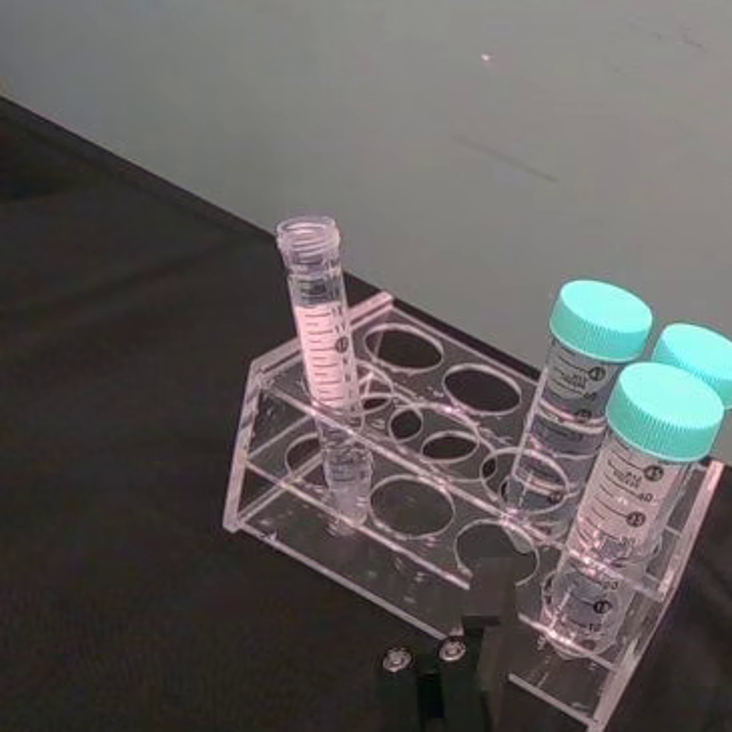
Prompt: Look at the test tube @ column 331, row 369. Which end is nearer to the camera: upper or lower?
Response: The upper end.

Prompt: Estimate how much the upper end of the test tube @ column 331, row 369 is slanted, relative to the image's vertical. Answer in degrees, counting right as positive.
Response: -9

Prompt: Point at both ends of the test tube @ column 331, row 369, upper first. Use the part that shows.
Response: column 307, row 216 and column 356, row 522

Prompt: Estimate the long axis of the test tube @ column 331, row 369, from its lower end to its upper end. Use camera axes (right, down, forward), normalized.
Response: x=-0.13, y=-0.90, z=-0.41

